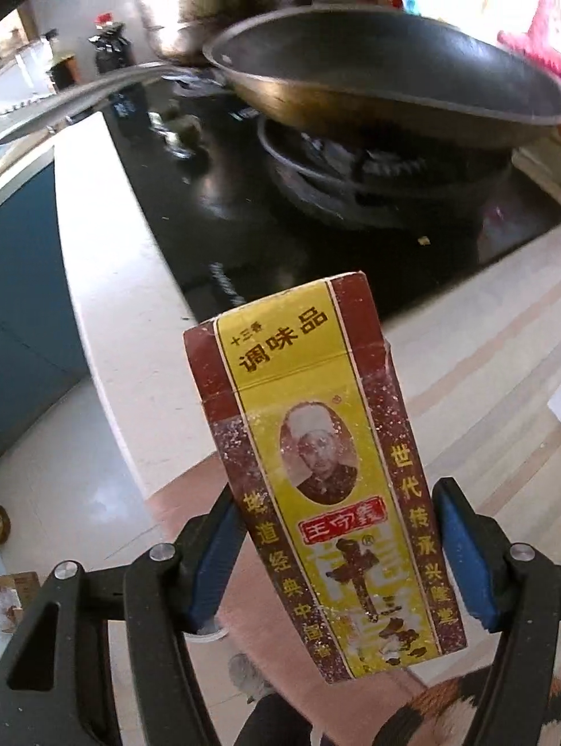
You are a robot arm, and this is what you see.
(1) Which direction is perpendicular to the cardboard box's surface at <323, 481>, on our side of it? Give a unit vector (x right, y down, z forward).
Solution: (-0.15, -0.01, -0.99)
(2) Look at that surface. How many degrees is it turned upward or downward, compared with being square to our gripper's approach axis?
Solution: up by 14 degrees
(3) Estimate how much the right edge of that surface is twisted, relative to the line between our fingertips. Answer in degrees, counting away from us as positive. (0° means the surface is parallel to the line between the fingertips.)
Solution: 0
